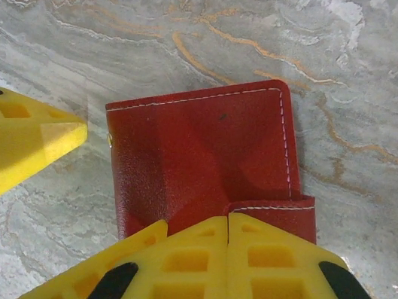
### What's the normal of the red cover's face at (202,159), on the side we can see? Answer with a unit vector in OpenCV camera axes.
(-0.40, 0.14, -0.91)

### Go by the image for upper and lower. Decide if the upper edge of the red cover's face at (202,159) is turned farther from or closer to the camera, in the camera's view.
Closer

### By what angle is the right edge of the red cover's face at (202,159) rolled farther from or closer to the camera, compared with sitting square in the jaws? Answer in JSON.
{"direction": "closer", "degrees": 19}

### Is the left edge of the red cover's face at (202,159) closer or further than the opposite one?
Further

